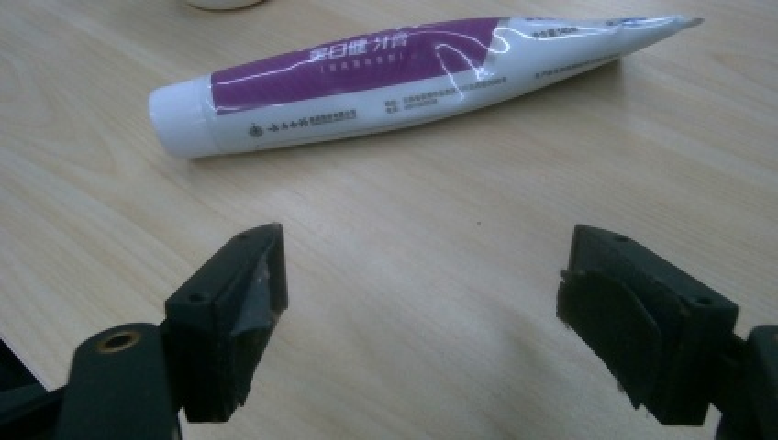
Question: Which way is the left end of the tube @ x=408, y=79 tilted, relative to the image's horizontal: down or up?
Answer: down

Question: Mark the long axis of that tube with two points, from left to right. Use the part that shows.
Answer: x=156, y=132 and x=701, y=18

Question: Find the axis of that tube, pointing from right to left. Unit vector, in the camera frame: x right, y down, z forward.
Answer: [-0.98, 0.21, -0.02]

